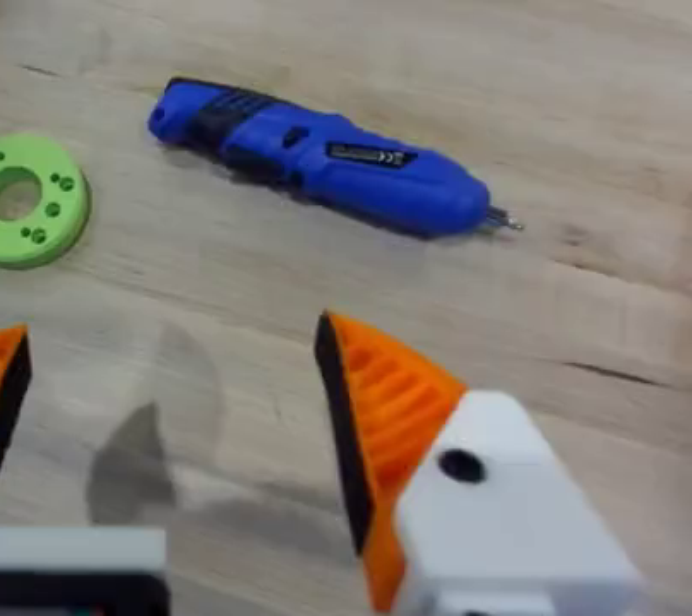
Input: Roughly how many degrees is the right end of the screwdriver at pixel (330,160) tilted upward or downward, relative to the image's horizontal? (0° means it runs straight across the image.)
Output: 20 deg down
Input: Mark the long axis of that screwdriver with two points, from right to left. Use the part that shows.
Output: (521,232) and (157,96)
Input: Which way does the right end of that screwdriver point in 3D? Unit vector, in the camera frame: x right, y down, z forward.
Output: [0.91, 0.39, 0.11]
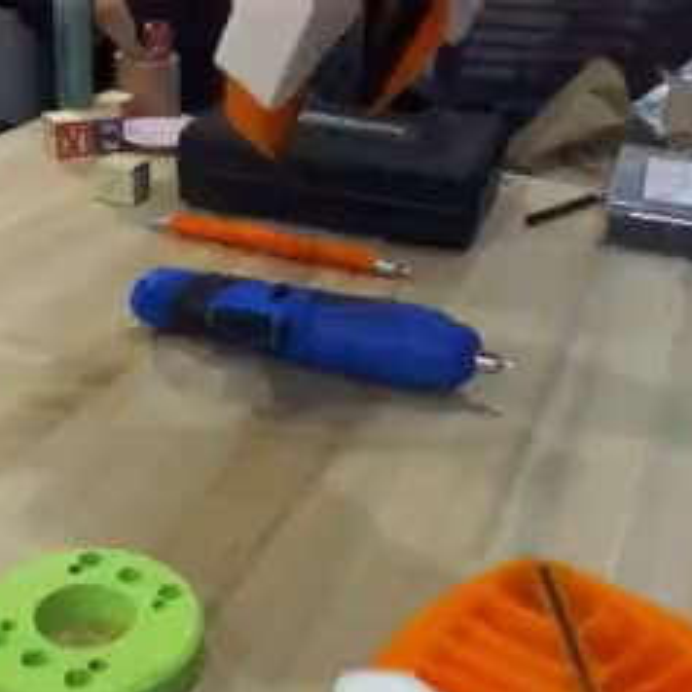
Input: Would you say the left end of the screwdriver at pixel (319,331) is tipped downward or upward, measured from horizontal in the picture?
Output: up
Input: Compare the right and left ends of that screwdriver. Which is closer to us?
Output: right
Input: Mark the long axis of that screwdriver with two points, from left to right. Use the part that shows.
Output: (133,289) and (505,372)
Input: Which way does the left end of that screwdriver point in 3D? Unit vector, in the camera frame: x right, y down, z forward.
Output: [-0.93, -0.21, 0.30]
